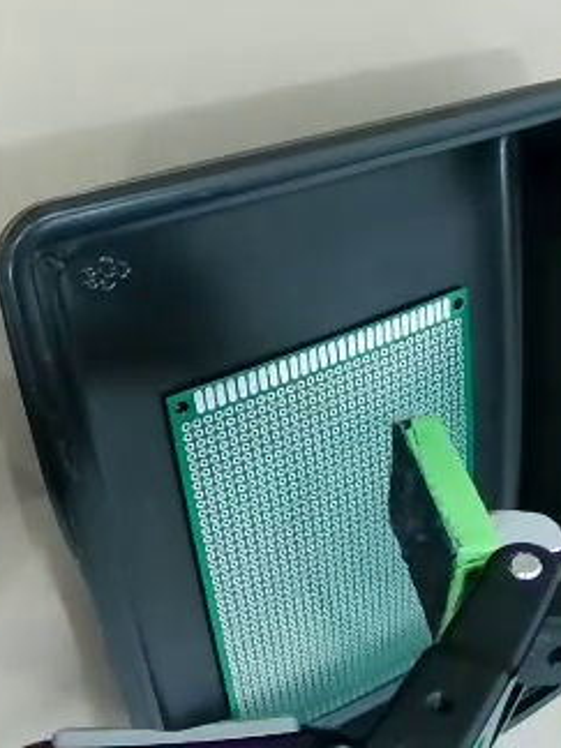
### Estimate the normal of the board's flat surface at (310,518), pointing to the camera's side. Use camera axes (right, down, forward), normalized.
x=0.50, y=0.35, z=-0.79

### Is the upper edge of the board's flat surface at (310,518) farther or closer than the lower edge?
closer

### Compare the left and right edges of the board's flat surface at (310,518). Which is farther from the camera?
the right edge

